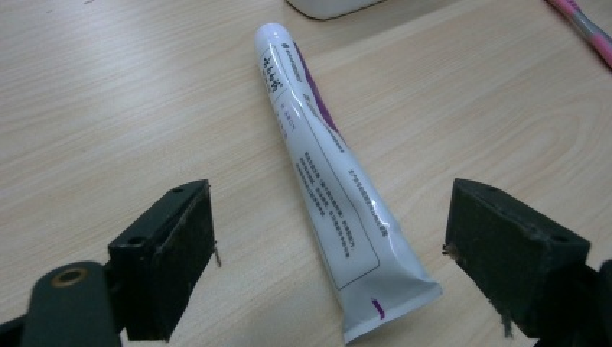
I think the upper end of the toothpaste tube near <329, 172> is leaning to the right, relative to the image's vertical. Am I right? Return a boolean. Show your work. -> Ends: upper <262, 25>; lower <397, 323>
Result: False
